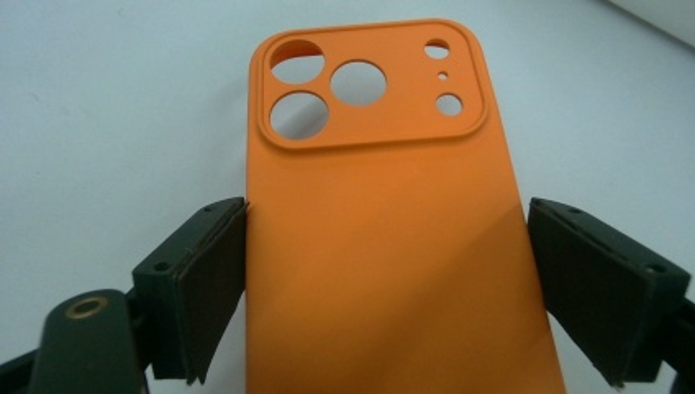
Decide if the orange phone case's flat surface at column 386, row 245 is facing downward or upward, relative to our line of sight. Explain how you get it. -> Normal (right, down, forward): (-0.01, -0.29, -0.96)
Result: upward
